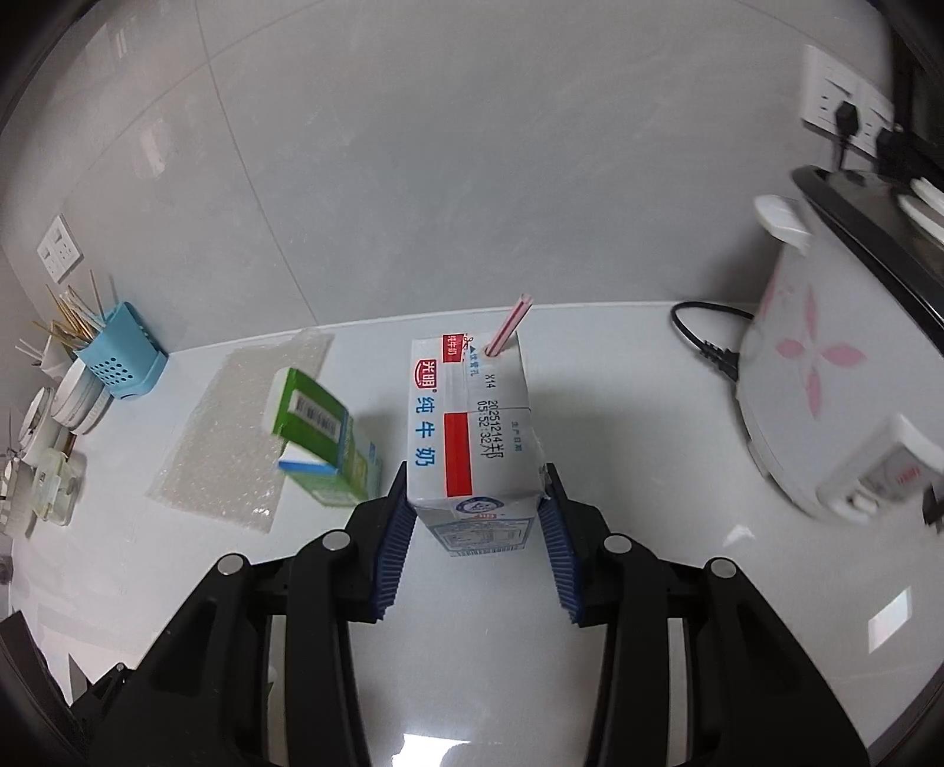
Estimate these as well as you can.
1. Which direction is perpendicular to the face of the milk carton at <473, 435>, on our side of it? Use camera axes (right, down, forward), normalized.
[-0.10, -0.57, -0.81]
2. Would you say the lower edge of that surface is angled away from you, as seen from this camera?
Nope
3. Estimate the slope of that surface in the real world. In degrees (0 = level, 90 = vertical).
3 degrees
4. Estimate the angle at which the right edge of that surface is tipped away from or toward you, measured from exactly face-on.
6 degrees toward me
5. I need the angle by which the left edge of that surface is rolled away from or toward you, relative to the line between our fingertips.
5 degrees away from me
